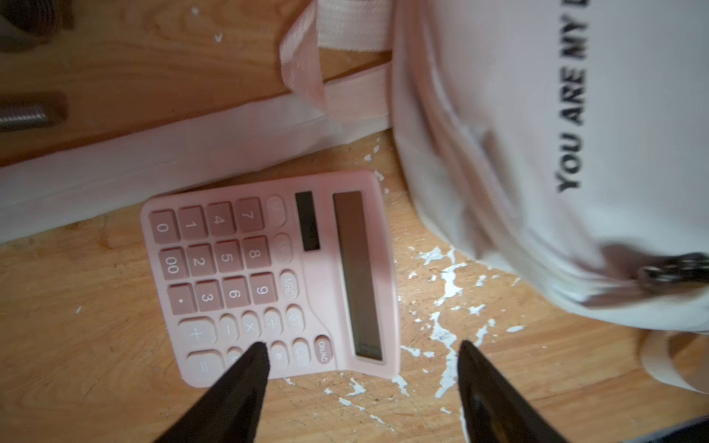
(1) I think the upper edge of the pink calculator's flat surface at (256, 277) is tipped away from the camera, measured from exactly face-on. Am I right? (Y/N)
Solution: N
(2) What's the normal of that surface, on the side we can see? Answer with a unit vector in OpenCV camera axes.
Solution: (-0.03, 0.17, -0.98)
